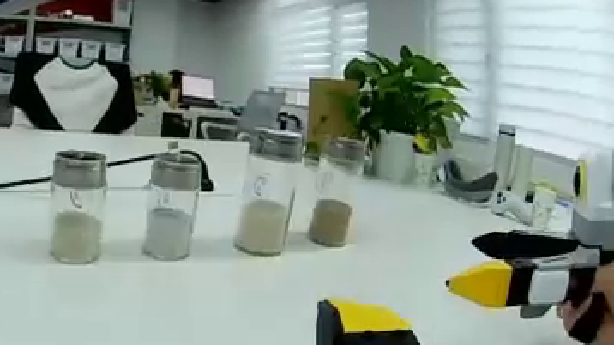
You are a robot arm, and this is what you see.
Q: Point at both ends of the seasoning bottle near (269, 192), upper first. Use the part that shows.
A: (280, 129) and (256, 255)
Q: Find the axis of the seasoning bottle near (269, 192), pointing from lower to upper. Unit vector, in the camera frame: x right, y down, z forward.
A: [0.19, -0.97, -0.14]
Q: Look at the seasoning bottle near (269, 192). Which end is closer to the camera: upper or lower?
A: the upper end
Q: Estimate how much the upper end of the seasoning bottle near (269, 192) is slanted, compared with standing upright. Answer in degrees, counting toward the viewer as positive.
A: -1
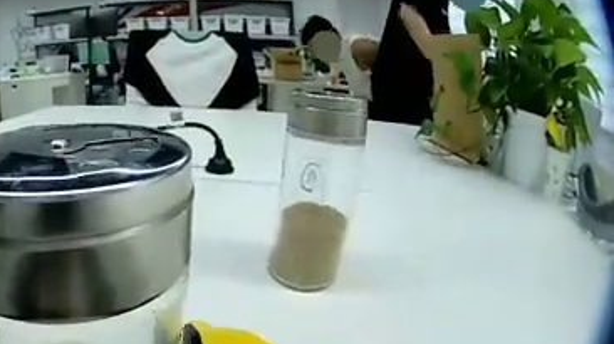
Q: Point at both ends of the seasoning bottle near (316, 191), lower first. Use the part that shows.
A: (294, 289) and (326, 92)
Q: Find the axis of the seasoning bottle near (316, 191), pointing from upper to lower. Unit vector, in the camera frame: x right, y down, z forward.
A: [-0.13, 0.96, 0.26]
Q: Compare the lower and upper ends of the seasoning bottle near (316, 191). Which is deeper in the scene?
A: the lower end
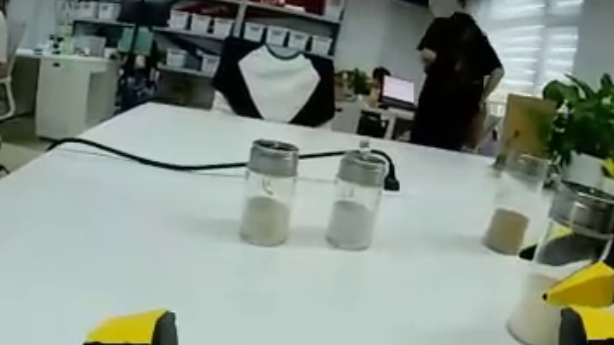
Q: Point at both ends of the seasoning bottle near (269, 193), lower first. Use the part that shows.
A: (262, 245) and (277, 141)
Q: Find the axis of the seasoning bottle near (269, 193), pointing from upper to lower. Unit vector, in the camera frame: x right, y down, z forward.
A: [-0.18, 0.96, 0.23]
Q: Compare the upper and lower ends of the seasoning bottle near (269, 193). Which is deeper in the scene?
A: the lower end
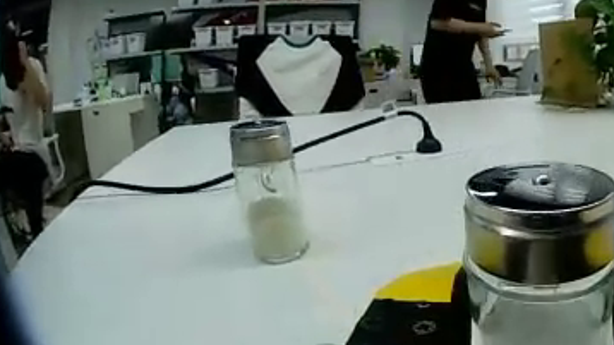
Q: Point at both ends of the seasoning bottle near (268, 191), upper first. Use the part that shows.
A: (258, 120) and (284, 261)
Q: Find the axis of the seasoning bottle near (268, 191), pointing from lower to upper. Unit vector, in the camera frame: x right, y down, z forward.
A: [-0.12, -0.96, -0.26]
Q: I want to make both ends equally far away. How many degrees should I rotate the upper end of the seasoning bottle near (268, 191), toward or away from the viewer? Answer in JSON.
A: {"turn": "away", "degrees": 17}
